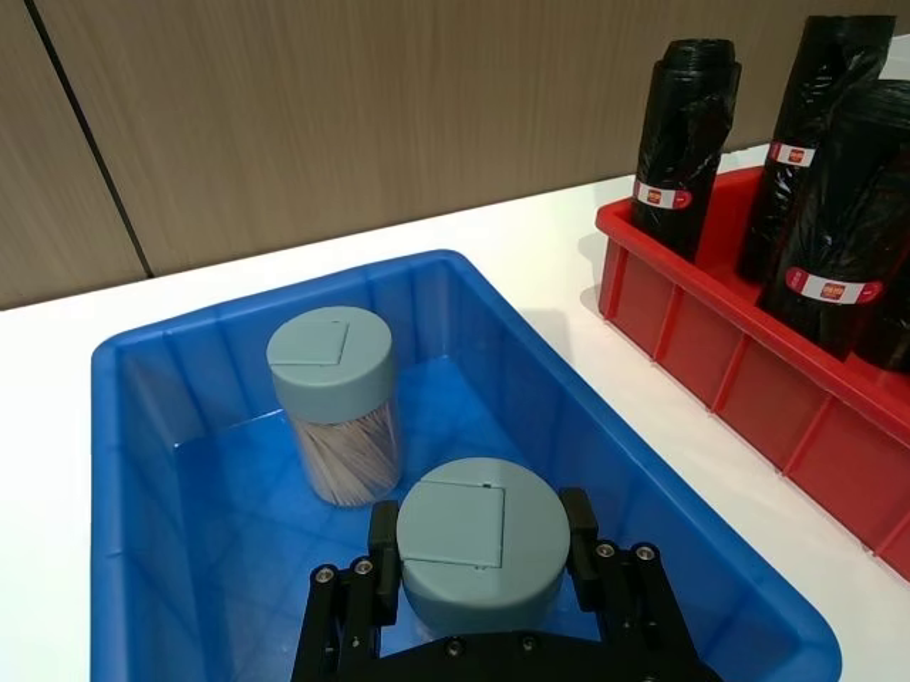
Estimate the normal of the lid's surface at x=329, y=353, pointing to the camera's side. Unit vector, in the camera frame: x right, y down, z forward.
(0.02, -0.76, -0.65)
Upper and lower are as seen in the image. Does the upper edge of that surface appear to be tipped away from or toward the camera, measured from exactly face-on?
Away from the camera
